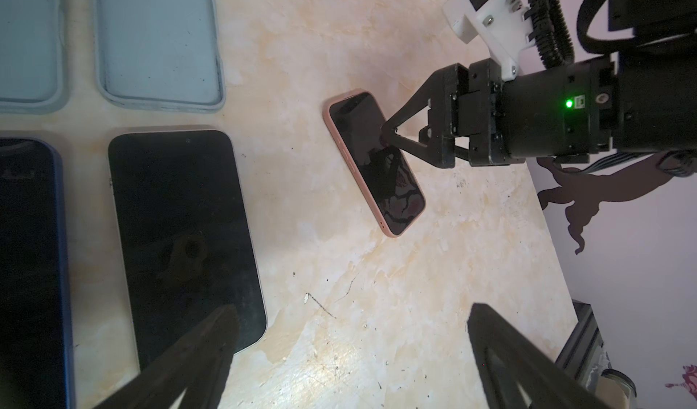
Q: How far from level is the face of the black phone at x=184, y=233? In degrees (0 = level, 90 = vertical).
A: 2 degrees
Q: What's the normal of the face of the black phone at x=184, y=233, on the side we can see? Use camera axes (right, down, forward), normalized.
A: [0.52, -0.16, -0.84]
